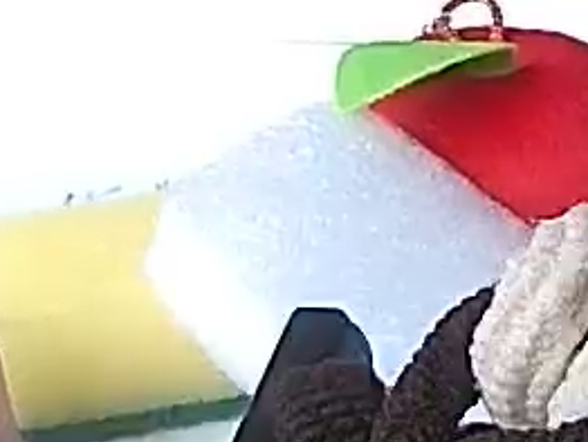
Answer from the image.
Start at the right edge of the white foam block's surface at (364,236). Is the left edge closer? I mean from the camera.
yes

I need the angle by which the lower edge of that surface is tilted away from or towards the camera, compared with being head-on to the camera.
towards the camera by 42°

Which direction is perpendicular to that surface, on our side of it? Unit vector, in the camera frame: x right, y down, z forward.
[0.21, -0.66, -0.72]

